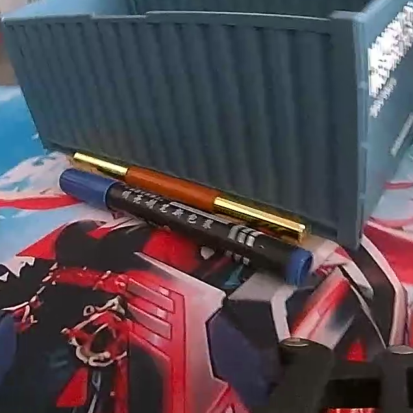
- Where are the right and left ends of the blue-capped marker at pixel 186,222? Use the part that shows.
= 310,268 and 60,175
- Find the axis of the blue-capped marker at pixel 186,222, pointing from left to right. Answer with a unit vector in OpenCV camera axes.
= x=0.82, y=0.28, z=-0.50
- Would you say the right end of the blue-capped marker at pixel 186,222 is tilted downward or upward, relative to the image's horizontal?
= down
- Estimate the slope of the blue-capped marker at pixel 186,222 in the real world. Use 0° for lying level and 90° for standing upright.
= 2°
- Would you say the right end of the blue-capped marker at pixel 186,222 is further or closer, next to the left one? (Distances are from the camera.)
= closer
